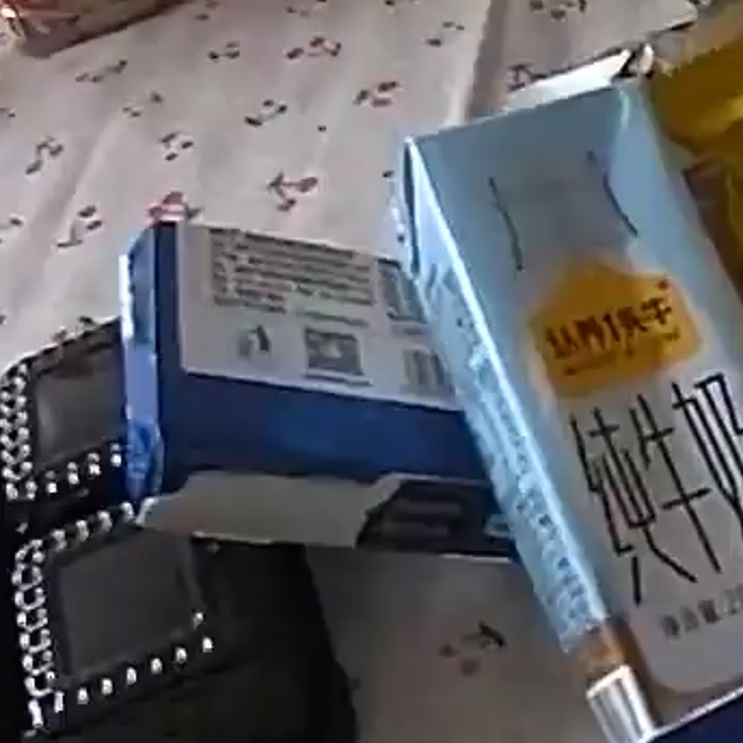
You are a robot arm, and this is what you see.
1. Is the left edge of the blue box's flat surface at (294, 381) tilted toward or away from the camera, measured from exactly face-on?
toward
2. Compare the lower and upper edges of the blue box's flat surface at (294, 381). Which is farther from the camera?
upper
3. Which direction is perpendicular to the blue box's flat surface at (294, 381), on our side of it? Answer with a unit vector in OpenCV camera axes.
[0.33, -0.65, -0.69]
